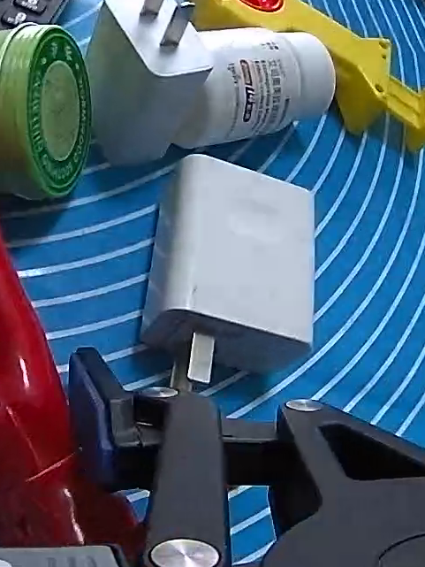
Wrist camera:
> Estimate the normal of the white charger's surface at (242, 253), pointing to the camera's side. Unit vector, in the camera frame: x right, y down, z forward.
[0.41, -0.40, -0.82]
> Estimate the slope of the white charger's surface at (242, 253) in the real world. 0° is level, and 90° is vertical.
1 deg.
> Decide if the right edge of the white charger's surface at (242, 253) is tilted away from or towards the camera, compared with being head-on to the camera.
Away from the camera.
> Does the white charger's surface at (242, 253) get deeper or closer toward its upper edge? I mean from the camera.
Deeper.
